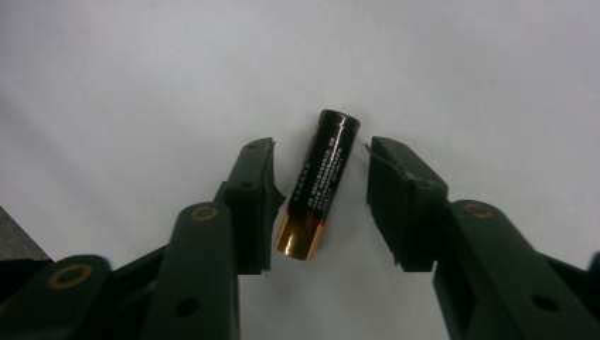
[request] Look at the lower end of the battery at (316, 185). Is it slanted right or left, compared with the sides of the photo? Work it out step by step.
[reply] Ends: lower (292, 257); upper (340, 113)
Result: Left
